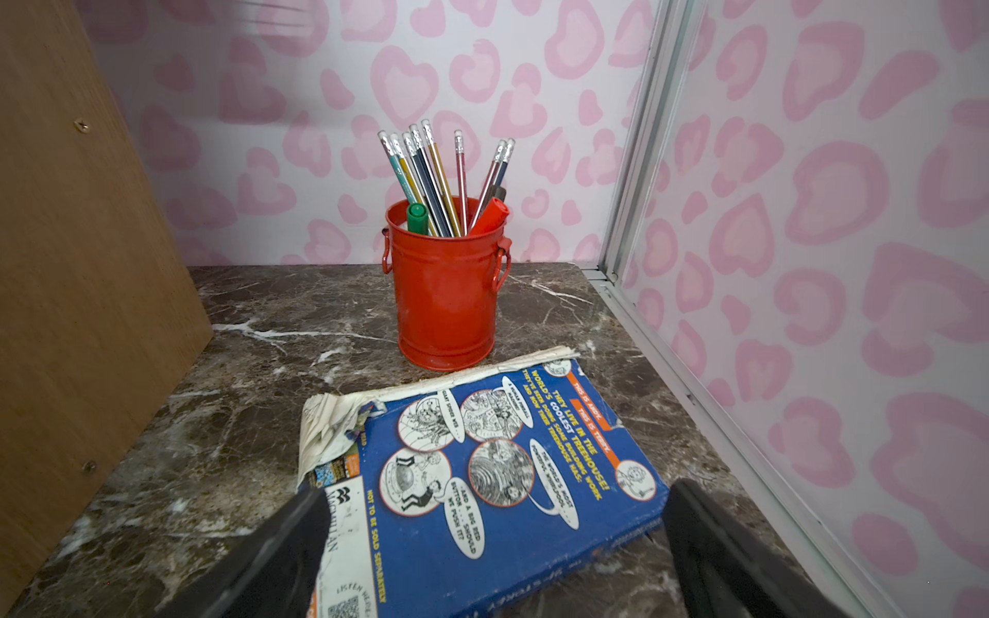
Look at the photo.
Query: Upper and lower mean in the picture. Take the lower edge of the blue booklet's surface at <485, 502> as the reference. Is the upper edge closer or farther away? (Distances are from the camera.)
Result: farther away
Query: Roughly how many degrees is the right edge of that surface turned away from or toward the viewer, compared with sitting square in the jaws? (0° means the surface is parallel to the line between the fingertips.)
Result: away from the viewer by 5°
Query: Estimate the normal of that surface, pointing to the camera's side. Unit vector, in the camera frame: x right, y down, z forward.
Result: (0.10, -0.80, -0.59)
